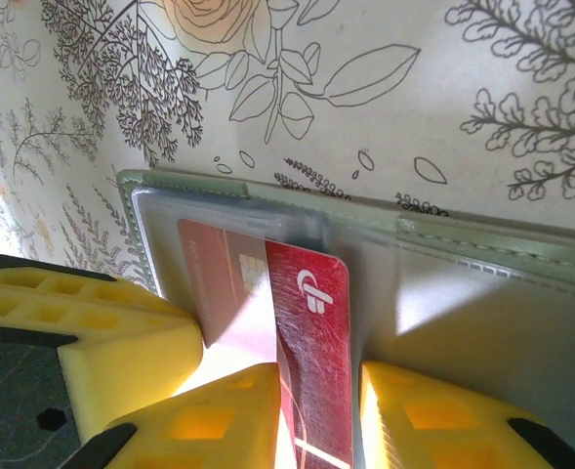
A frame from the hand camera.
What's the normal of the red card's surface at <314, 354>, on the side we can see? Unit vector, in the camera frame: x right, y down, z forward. x=-0.57, y=0.36, z=-0.74
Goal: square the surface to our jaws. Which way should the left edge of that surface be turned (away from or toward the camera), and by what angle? turn it toward the camera by 31°
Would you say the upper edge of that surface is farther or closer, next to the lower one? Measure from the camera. closer
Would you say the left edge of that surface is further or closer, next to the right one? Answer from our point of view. further
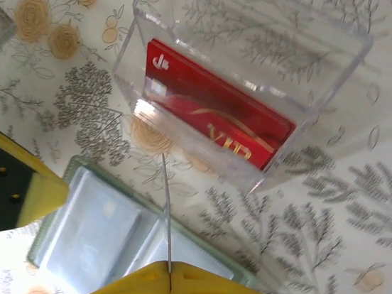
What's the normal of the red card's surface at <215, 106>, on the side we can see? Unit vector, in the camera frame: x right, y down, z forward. x=-0.56, y=0.56, z=-0.61
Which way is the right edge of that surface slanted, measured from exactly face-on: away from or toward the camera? toward
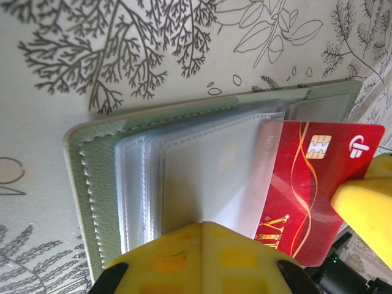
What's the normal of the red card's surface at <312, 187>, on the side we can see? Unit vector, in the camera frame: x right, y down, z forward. x=-0.01, y=0.48, z=-0.88
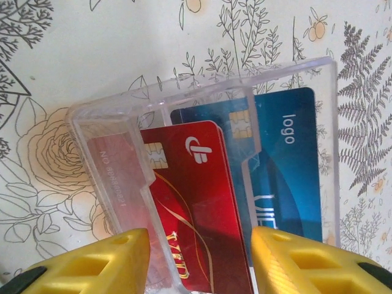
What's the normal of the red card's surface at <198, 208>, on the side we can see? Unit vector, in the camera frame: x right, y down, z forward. x=-0.33, y=0.35, z=-0.88
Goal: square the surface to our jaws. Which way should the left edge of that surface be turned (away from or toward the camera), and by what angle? turn it toward the camera by 19°
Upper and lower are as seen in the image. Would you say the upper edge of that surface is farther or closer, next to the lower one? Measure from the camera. closer
